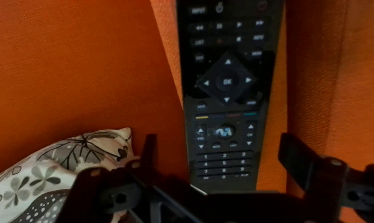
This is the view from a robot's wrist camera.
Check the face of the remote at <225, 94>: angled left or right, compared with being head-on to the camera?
Right.
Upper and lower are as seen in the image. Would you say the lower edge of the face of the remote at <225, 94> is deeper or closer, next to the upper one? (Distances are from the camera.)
Deeper.
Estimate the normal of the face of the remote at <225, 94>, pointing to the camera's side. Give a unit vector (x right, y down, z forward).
x=0.08, y=0.50, z=-0.86
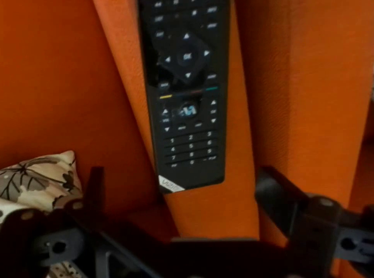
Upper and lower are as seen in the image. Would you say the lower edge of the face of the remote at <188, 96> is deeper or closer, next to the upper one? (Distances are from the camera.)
Deeper.
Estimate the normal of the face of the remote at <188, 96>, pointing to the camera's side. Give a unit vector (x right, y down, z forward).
x=0.31, y=0.46, z=-0.83
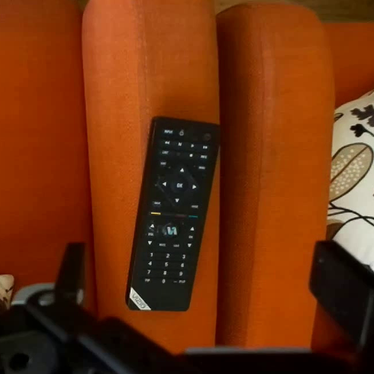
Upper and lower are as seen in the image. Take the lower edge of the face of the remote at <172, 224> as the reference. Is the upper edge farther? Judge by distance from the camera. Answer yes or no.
No.
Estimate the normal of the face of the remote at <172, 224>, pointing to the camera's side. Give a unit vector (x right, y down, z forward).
x=0.35, y=0.19, z=-0.92
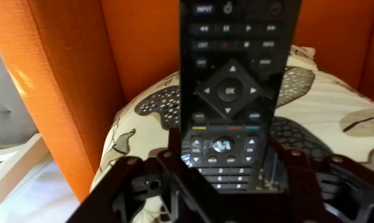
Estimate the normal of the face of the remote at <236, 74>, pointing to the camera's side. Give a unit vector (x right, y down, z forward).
x=-0.03, y=0.48, z=-0.88
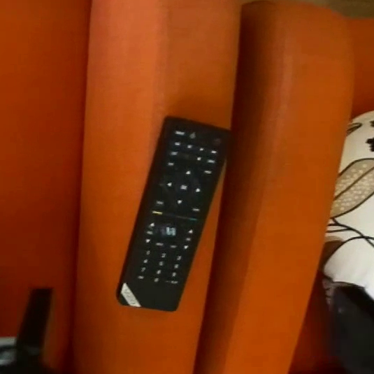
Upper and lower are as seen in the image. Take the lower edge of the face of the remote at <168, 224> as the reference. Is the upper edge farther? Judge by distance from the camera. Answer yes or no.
No.
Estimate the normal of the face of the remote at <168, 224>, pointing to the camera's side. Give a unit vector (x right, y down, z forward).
x=0.36, y=0.24, z=-0.90
